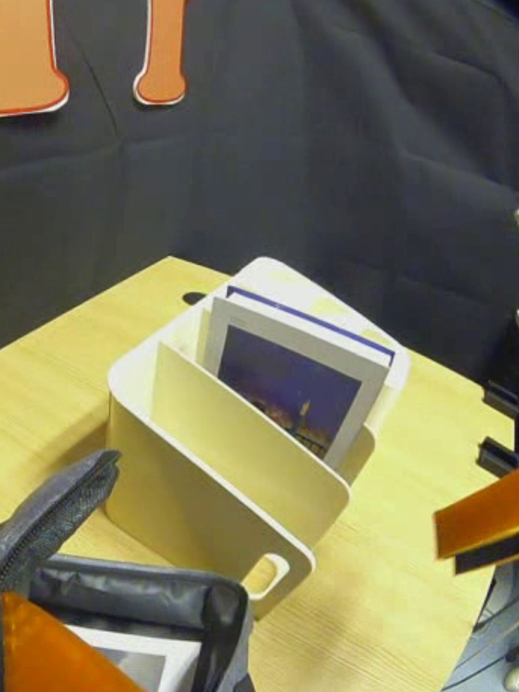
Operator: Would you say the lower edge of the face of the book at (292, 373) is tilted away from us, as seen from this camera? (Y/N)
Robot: Y
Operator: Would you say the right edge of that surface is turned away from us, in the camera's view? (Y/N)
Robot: N
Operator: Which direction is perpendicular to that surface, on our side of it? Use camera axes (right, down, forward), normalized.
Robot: [-0.37, 0.35, -0.86]
